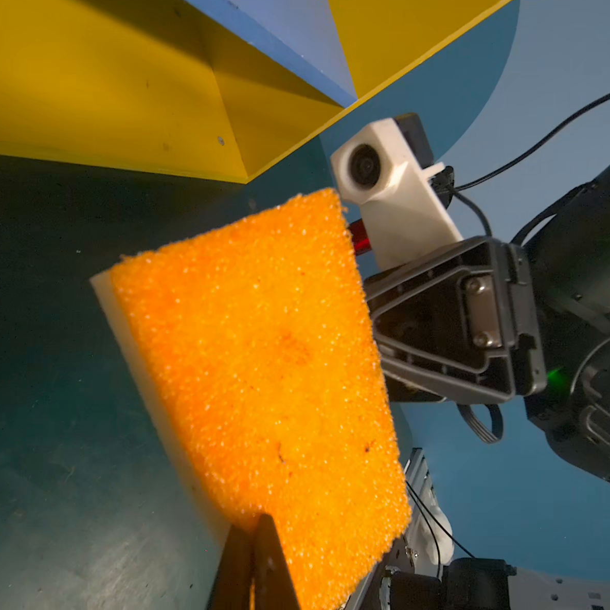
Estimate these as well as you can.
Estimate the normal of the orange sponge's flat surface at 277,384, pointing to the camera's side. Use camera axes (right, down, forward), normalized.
x=0.64, y=-0.12, z=-0.76
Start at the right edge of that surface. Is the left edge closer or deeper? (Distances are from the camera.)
closer
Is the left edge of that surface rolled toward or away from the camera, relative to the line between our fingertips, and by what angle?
toward the camera by 30 deg
